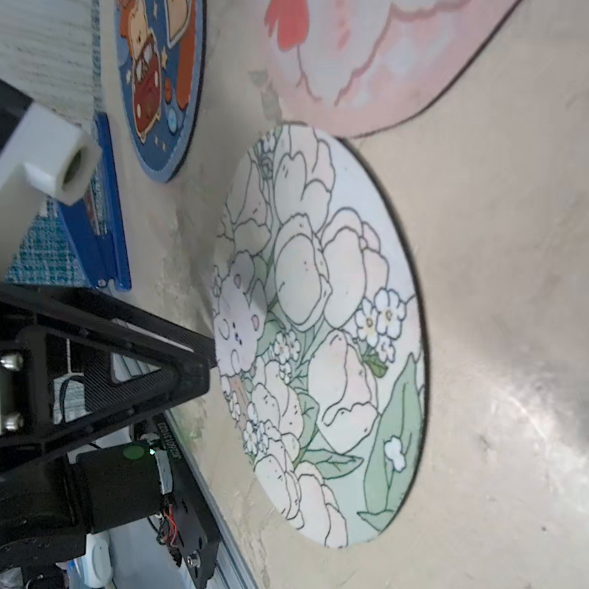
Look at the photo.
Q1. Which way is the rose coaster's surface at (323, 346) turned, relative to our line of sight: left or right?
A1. Left.

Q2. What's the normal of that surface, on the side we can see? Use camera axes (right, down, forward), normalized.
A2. [-0.87, 0.05, -0.49]

